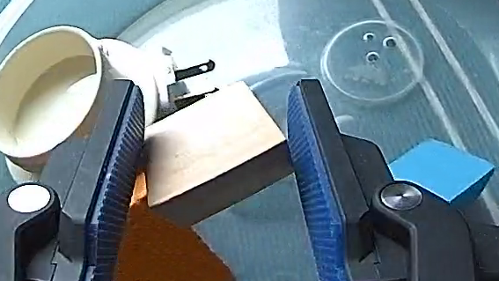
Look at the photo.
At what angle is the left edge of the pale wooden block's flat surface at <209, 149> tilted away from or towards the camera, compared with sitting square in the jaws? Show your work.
Normal (right, down, forward): x=-0.32, y=-0.56, z=-0.77
Line between the fingertips: x=1.00, y=-0.01, z=0.06
Result: 21 deg away

